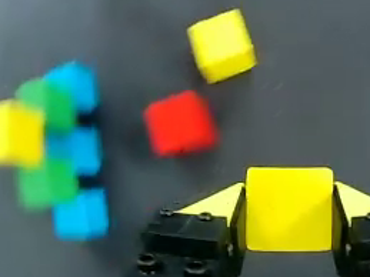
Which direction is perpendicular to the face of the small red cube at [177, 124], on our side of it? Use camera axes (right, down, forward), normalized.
x=-0.32, y=-0.06, z=-0.94

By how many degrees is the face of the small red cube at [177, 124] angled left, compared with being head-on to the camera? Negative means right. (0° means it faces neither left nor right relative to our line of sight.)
20

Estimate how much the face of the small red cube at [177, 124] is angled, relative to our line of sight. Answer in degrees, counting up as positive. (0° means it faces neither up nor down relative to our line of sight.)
6

